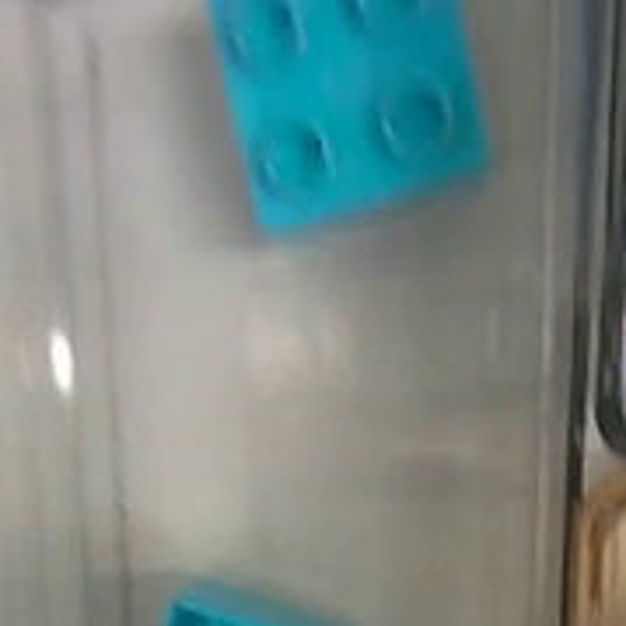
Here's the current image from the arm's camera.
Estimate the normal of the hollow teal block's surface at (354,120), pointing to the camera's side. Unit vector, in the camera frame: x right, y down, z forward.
(-0.13, -0.03, -0.99)

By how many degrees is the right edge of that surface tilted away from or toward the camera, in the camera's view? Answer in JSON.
{"direction": "toward", "degrees": 6}

